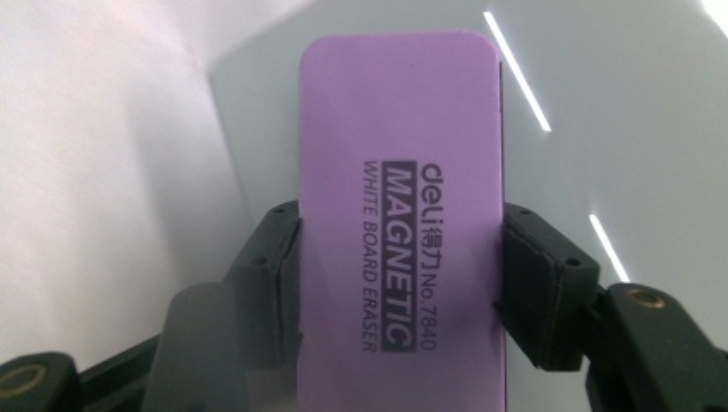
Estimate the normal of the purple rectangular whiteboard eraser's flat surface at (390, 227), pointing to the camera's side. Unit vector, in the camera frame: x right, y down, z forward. x=-0.05, y=-0.05, z=-1.00
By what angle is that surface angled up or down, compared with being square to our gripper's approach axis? 20° up
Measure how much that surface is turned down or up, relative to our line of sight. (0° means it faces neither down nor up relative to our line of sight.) 0°
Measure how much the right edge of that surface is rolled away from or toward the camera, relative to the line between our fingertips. 4° toward
